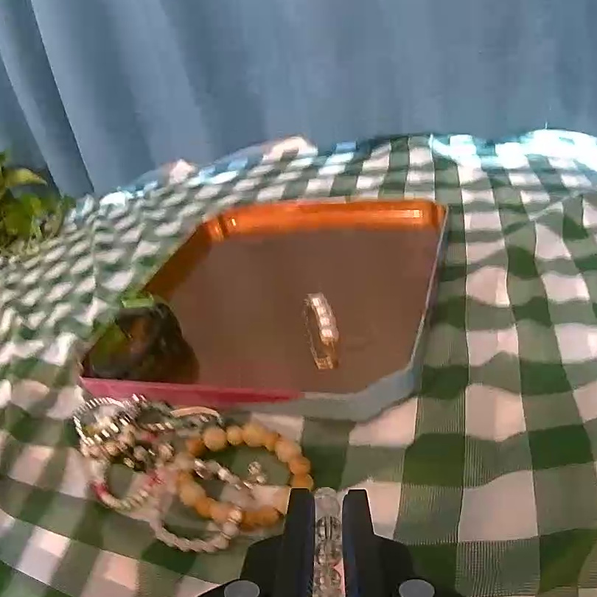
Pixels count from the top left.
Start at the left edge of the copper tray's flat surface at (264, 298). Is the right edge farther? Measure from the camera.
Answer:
No
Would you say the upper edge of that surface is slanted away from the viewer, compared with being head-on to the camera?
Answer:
Yes
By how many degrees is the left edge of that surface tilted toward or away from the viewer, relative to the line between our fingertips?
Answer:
12° away
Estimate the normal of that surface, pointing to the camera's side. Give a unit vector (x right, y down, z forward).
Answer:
(-0.25, -0.81, -0.52)
